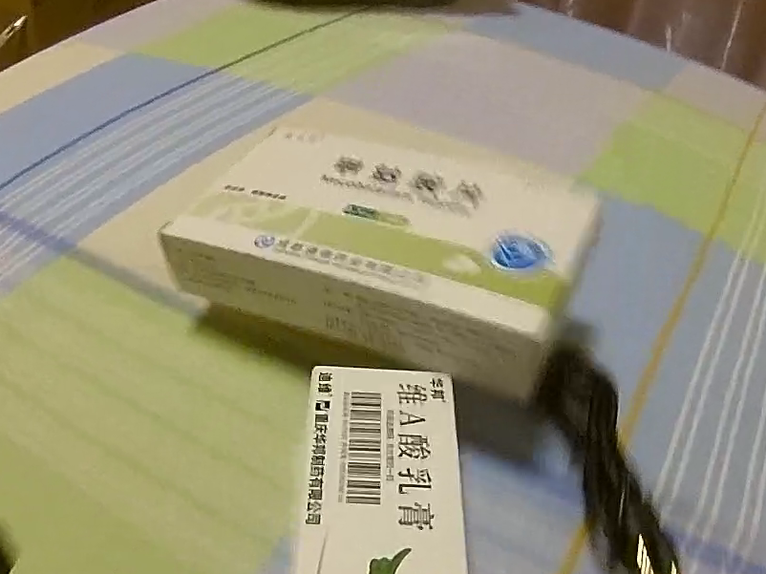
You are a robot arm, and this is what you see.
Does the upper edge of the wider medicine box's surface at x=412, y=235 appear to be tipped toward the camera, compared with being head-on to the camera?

Nope

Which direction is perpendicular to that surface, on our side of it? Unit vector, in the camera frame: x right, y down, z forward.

(-0.03, -0.72, -0.70)

